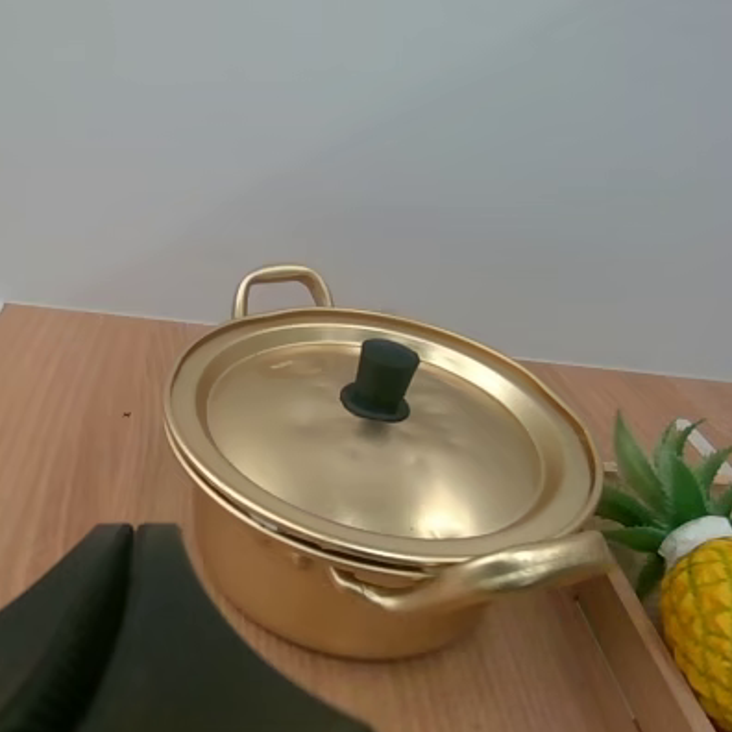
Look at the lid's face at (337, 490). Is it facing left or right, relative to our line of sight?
Right
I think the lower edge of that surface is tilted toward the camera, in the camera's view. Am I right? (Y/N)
Y
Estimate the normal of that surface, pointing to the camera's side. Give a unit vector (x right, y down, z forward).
x=0.19, y=-0.85, z=-0.49
